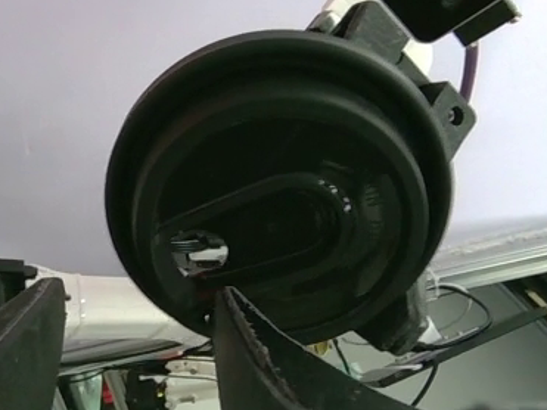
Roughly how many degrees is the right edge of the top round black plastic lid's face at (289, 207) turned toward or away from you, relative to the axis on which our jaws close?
8 degrees toward me
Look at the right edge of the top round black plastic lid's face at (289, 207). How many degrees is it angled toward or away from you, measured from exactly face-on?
3 degrees away from me
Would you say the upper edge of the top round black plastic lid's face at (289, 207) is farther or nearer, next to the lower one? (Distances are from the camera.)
nearer
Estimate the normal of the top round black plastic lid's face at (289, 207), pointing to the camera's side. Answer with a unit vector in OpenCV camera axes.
x=0.02, y=0.47, z=-0.88
